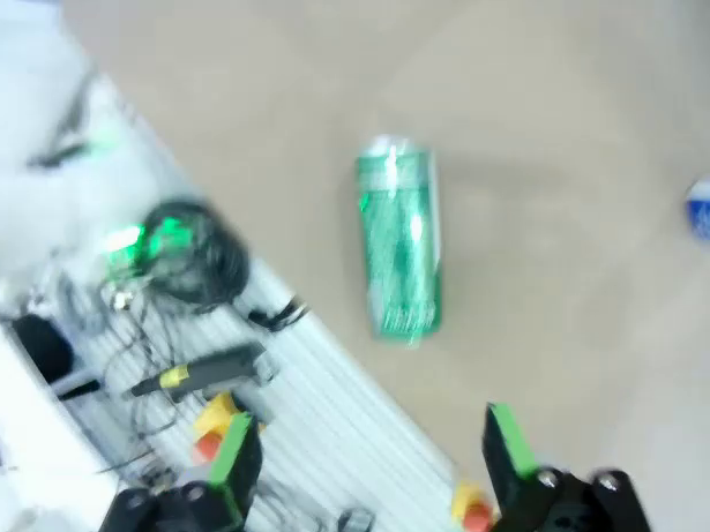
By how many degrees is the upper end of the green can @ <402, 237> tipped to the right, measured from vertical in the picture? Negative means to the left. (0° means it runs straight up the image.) -5
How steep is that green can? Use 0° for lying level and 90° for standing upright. 0 deg
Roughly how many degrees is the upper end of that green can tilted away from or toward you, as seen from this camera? Toward me by 10 deg
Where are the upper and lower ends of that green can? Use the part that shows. <392, 135> and <409, 340>
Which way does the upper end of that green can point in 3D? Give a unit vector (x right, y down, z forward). x=-0.10, y=-0.97, z=-0.22
